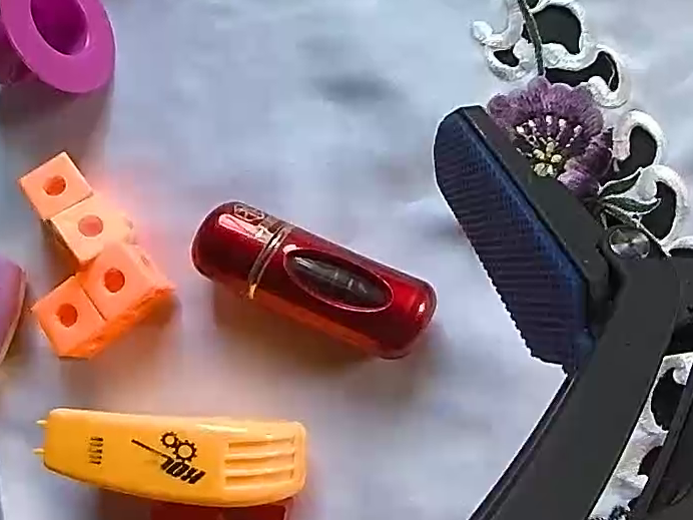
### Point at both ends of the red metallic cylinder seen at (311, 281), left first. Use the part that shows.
(201, 224) and (424, 331)

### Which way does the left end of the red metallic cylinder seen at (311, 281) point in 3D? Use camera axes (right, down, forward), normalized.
[-0.89, -0.44, 0.10]

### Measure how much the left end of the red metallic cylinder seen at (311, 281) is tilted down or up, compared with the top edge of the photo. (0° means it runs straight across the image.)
26° up

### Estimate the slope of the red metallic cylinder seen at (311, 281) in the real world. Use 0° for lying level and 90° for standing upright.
0°

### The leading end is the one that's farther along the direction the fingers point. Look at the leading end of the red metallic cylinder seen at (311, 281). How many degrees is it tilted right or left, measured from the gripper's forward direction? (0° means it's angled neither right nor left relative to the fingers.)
53° left

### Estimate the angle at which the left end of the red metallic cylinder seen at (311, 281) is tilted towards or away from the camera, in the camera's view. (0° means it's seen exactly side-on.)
8° away

